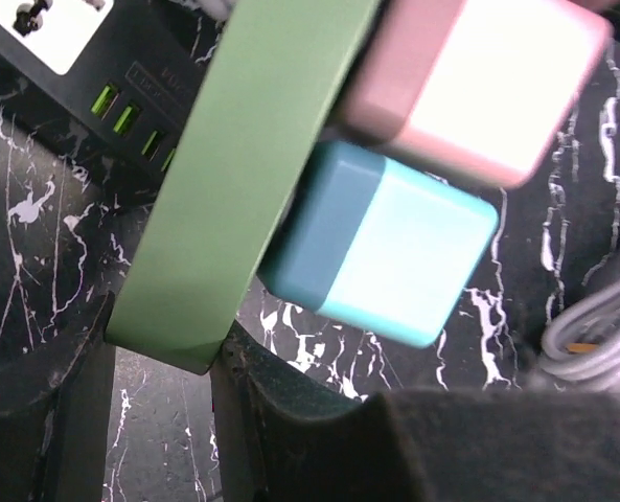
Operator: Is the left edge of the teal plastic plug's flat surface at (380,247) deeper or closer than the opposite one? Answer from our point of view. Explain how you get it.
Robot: Normal (right, down, forward): [0.32, 0.19, -0.93]
Result: Closer.
